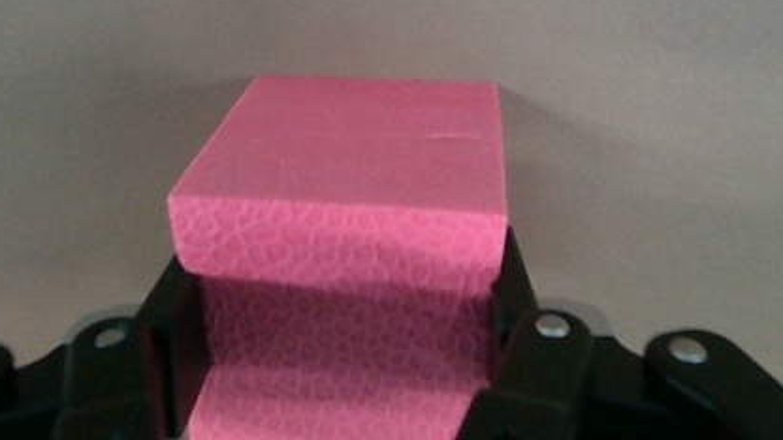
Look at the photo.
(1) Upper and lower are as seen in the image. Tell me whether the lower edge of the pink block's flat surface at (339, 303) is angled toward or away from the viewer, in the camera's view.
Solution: Away.
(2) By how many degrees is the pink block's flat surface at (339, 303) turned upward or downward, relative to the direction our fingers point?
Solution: Down by 8°.
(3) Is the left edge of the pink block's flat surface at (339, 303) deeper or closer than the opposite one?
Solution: Deeper.
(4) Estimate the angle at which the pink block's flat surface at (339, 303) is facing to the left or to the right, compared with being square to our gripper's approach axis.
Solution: Left by 4°.
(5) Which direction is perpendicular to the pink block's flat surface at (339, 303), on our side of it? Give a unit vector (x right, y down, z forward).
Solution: x=-0.07, y=0.53, z=-0.84
